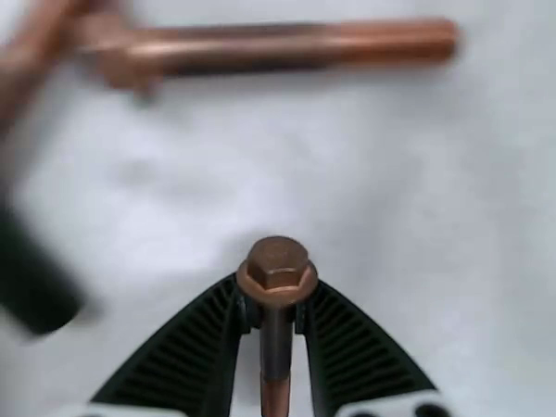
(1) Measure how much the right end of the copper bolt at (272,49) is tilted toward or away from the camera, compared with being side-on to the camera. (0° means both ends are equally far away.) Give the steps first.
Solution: Ends: right (457,38); left (82,60)
Axis, left to right (right, down, forward): (1.00, -0.09, 0.03)
Result: away by 3 degrees
